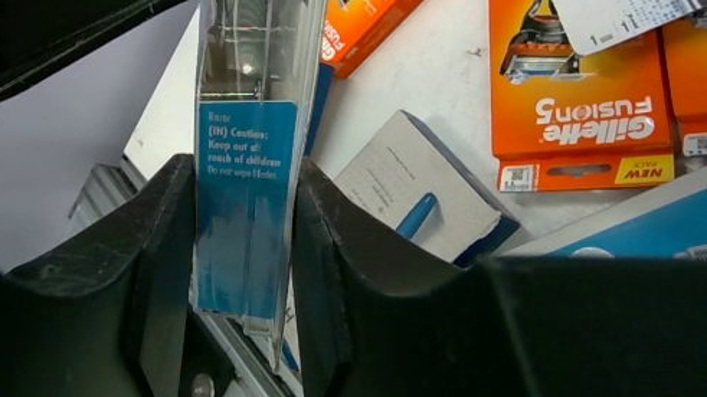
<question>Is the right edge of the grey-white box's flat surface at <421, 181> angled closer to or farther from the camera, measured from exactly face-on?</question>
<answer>closer</answer>
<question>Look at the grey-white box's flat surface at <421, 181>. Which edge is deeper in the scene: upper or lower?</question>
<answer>upper</answer>
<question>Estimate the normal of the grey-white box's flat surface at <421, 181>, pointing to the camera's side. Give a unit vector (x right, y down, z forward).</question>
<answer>(-0.58, -0.19, -0.79)</answer>
